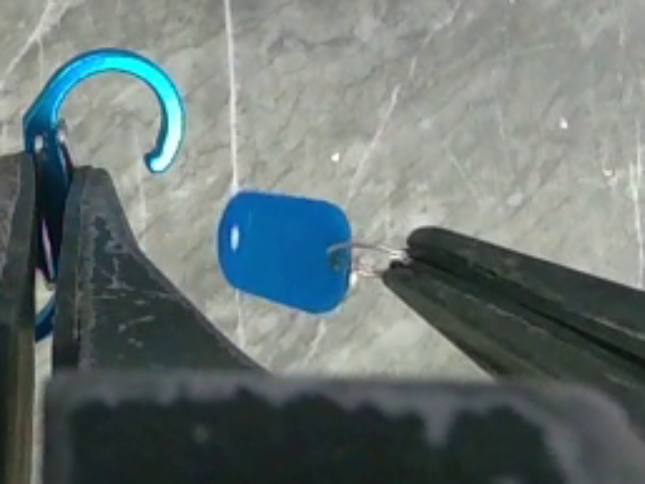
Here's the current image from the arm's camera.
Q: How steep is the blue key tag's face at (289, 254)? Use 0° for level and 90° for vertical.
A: 76 degrees
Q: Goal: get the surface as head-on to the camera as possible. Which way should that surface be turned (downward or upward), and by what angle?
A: turn it downward by 1 degree
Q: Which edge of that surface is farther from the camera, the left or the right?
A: the left edge
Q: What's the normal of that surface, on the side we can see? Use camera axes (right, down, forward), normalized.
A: [-0.63, -0.02, -0.78]
